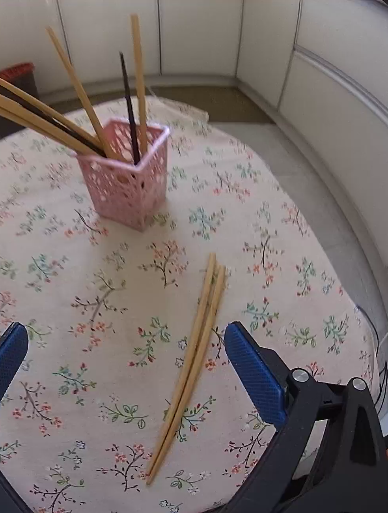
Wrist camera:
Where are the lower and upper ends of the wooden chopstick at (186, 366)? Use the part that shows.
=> (146, 473) and (213, 253)
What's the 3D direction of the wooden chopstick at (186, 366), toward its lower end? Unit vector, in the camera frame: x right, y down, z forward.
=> x=-0.20, y=0.86, z=-0.47
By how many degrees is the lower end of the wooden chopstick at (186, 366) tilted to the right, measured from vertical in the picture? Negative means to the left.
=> -17
